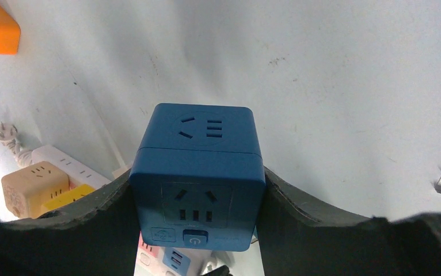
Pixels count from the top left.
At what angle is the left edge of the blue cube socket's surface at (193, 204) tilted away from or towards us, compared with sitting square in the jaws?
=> Away from us by 3 deg
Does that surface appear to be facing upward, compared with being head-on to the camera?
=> No
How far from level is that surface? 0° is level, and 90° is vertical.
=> 28 deg
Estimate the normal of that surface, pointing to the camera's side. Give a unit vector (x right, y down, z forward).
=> (0.01, 0.57, -0.82)
